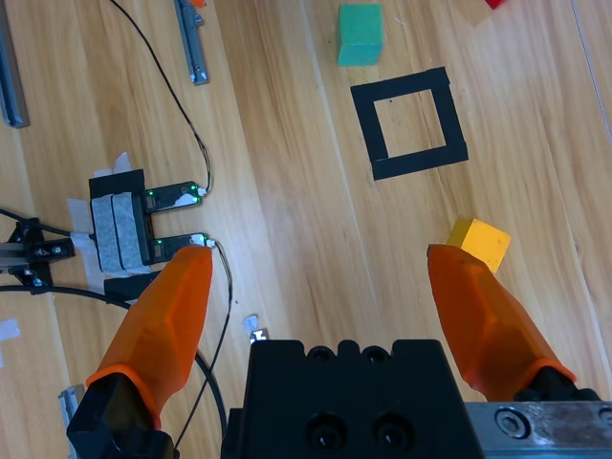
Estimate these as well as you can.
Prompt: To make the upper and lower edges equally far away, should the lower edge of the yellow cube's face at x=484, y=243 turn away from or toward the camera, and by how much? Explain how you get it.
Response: Normal (right, down, forward): [0.03, -0.07, -1.00]
Result: Turn it 2 degrees away from the camera

